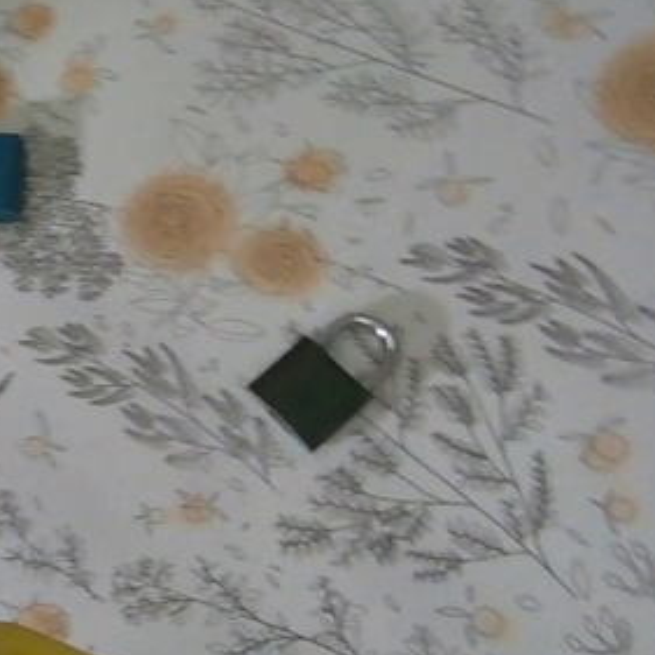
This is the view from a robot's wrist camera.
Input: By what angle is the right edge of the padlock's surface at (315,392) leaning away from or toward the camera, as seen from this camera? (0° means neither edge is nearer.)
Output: 3 degrees away
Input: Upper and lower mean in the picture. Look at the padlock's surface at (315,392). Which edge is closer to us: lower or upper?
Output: lower
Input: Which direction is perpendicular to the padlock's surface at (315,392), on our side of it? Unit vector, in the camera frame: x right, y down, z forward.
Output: x=0.05, y=-0.28, z=-0.96
